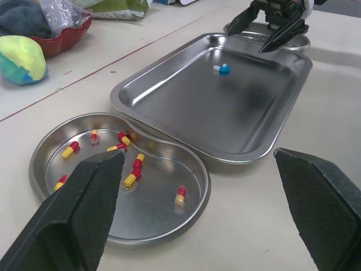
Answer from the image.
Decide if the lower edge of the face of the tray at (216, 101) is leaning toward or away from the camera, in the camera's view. Toward
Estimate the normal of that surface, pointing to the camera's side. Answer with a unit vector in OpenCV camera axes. x=0.03, y=-0.72, z=-0.70
